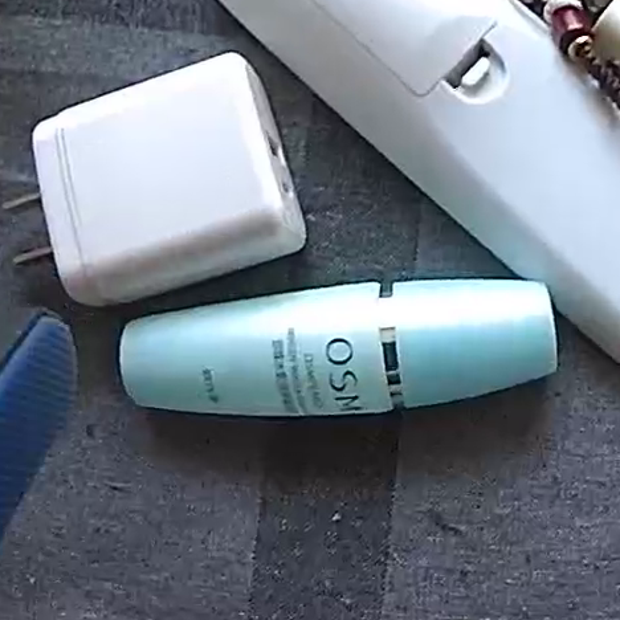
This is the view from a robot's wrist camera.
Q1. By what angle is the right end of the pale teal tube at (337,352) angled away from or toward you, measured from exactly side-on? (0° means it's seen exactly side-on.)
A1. toward by 8 deg

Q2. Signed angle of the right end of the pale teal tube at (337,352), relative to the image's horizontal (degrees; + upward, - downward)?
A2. 6

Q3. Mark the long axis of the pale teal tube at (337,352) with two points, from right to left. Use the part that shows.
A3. (554,325) and (120,367)

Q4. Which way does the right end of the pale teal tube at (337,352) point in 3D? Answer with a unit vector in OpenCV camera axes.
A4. x=0.98, y=-0.10, z=-0.15

